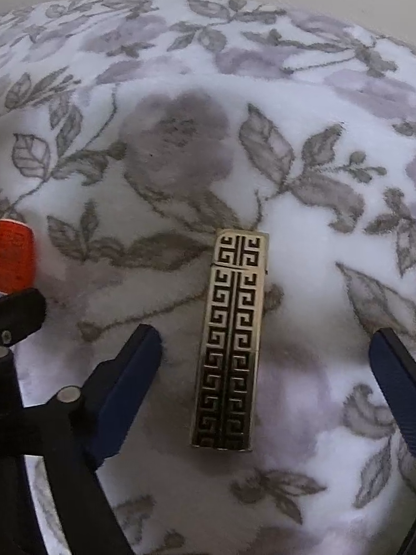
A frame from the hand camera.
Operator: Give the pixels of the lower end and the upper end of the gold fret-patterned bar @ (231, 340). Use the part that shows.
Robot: (223, 449) and (241, 230)
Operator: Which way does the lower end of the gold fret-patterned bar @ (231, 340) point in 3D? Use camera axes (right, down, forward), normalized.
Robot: [-0.12, 0.95, -0.29]
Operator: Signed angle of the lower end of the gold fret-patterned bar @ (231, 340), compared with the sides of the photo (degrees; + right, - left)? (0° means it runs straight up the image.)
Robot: -5
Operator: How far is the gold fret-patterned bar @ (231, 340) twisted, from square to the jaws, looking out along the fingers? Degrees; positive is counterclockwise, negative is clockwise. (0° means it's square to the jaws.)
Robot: -5
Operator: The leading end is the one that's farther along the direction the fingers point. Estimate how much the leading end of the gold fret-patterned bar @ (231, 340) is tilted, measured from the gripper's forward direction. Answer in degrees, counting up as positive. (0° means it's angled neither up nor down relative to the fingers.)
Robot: 51
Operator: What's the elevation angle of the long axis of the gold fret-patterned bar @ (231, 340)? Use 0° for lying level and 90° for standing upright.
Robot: 1 deg
